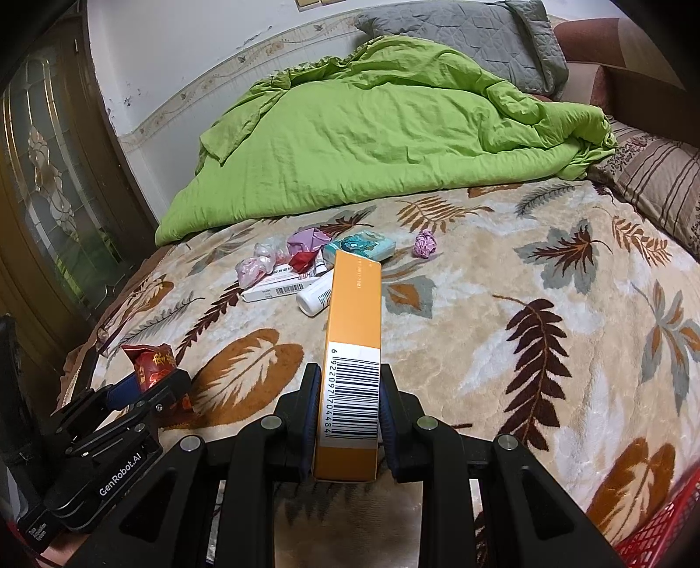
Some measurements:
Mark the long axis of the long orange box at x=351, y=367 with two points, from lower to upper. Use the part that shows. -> x=342, y=482 and x=358, y=250
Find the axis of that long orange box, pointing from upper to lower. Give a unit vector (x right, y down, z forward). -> [-0.06, 0.86, -0.51]
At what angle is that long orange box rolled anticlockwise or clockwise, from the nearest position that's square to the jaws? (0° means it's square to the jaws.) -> Clockwise by 5 degrees
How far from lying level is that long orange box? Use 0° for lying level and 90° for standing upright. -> 20 degrees
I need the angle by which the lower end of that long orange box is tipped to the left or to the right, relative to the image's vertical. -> To the left by 4 degrees
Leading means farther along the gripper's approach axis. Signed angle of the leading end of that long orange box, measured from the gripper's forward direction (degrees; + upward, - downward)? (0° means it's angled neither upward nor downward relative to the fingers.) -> 48
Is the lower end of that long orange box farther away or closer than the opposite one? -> Closer
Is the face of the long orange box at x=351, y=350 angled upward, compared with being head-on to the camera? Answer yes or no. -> Yes
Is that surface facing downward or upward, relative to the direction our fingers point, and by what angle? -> Upward by 42 degrees
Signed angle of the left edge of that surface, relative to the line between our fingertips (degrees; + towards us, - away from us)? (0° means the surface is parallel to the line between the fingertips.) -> 12
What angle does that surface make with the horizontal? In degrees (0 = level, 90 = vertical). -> 34 degrees
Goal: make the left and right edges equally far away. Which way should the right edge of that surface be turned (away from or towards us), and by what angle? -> Turn it towards us by 14 degrees
